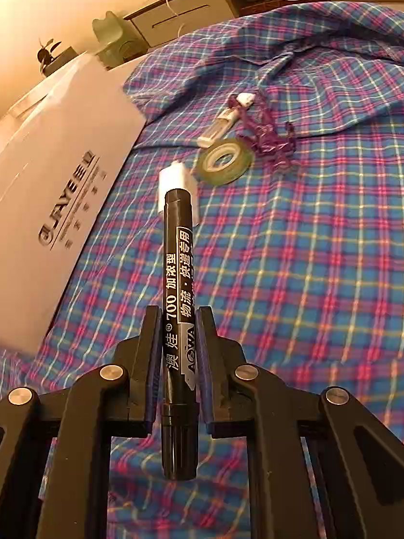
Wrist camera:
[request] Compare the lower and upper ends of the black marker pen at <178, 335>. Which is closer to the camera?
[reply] the lower end
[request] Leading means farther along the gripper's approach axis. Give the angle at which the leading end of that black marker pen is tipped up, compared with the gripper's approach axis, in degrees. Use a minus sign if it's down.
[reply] 46
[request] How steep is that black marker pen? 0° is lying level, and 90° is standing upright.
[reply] 6°
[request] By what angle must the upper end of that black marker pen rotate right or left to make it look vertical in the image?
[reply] 0°
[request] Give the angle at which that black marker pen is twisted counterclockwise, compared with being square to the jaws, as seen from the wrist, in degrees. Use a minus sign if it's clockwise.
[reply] 0
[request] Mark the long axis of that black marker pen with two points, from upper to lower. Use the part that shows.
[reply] <178, 188> and <179, 479>
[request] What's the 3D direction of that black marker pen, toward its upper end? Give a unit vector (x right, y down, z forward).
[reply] x=-0.04, y=-0.92, z=0.39
